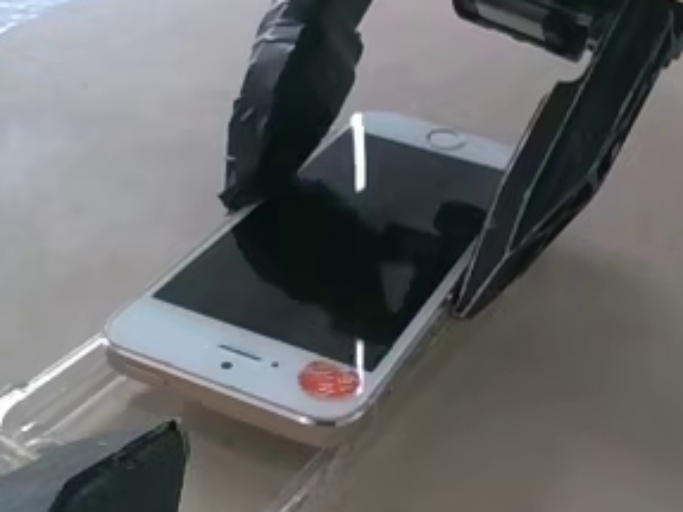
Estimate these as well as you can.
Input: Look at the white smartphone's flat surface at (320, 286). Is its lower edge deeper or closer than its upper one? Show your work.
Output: Normal (right, down, forward): [0.01, -0.81, -0.58]
Result: closer
